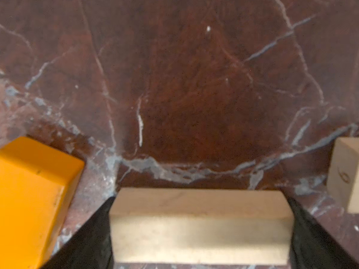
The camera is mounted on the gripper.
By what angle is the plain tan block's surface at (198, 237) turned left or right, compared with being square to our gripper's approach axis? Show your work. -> Normal (right, down, forward): (-0.09, 0.42, -0.90)
Fingers: (0.07, -0.62, 0.78)
Result: 1° left
